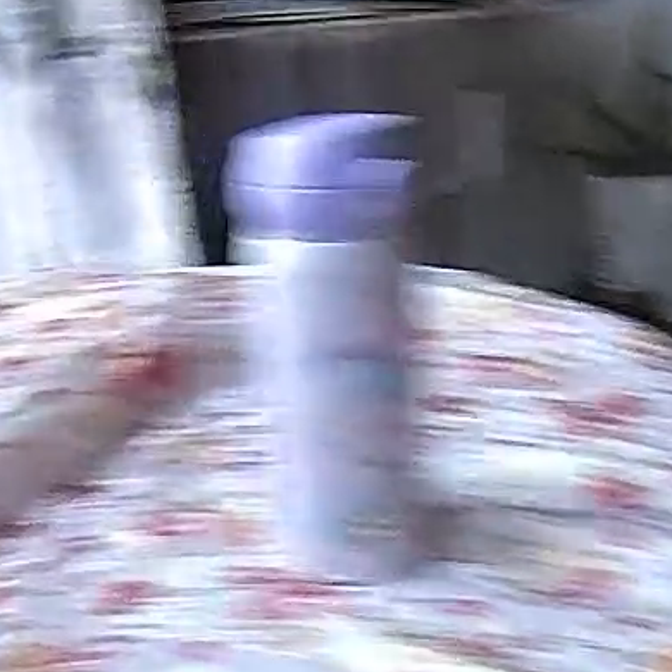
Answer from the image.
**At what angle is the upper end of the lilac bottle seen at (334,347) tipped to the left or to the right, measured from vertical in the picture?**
To the left by 3 degrees.

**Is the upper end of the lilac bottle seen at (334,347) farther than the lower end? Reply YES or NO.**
NO

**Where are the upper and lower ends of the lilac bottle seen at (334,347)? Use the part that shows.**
(324,114) and (347,581)

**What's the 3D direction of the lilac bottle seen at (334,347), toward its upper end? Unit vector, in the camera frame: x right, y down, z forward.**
(-0.05, -0.94, -0.34)

